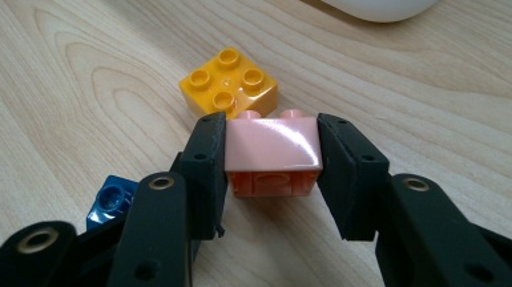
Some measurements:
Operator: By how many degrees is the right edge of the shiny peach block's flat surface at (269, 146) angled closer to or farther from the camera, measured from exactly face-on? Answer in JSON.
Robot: {"direction": "farther", "degrees": 5}
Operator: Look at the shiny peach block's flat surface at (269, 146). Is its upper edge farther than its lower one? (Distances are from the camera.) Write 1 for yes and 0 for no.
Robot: 1
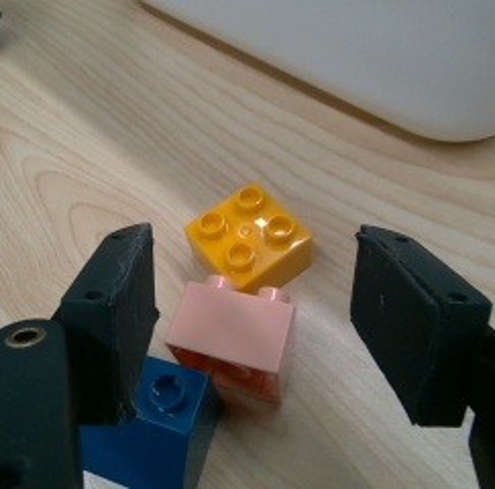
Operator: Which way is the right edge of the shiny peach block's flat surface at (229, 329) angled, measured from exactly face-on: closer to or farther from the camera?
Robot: closer
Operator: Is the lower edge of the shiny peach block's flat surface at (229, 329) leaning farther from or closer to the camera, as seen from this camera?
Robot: closer
